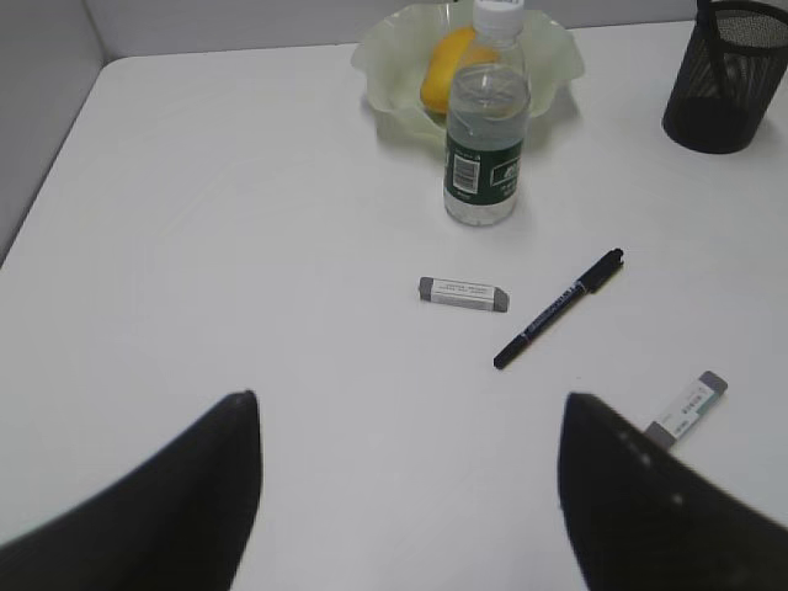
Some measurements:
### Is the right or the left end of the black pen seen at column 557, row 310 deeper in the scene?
the right end

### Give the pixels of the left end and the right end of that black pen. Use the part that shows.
column 494, row 365 and column 623, row 252

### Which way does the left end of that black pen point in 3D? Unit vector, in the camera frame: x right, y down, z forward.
x=-0.75, y=0.55, z=-0.37

